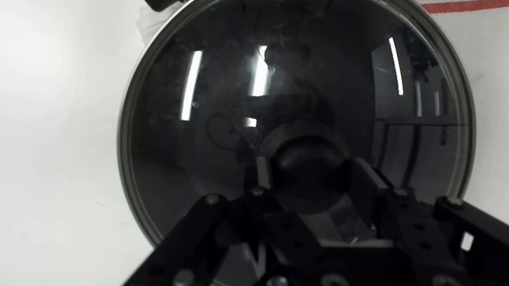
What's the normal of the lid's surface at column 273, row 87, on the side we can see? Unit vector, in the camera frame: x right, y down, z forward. [-0.02, 0.16, -0.99]
